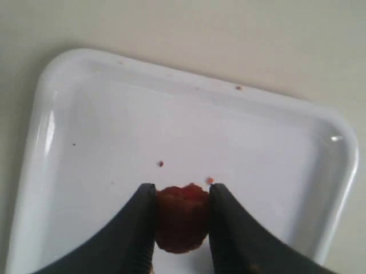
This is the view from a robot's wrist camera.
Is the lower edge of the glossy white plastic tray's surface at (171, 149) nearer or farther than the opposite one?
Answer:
farther
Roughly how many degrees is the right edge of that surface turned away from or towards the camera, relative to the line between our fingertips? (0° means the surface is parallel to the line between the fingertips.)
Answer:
towards the camera by 8°
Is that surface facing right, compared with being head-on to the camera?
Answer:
nope
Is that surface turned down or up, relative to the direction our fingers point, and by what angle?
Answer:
up by 13°
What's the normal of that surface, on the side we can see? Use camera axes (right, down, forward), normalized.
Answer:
x=-0.11, y=0.16, z=-0.98
